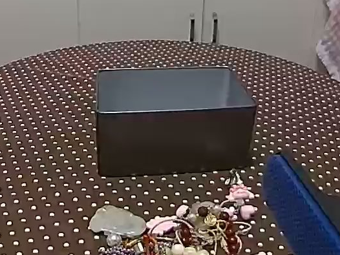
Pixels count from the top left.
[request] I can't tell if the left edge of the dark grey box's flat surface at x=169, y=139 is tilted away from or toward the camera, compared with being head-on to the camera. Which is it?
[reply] toward the camera
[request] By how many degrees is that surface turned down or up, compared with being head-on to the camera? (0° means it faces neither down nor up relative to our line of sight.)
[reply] 33° down
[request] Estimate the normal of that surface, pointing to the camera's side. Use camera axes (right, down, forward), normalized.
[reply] [0.16, 0.52, -0.84]
